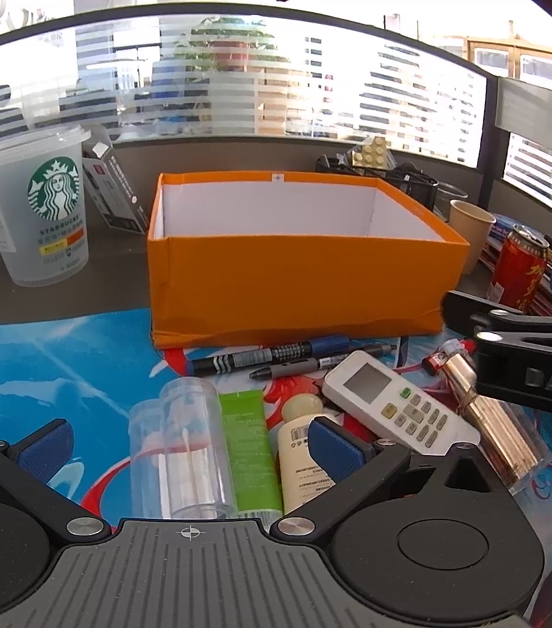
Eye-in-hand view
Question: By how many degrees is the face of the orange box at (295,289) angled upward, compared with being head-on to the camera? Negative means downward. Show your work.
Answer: Normal (right, down, forward): (0.21, 0.56, -0.80)
Result: -32

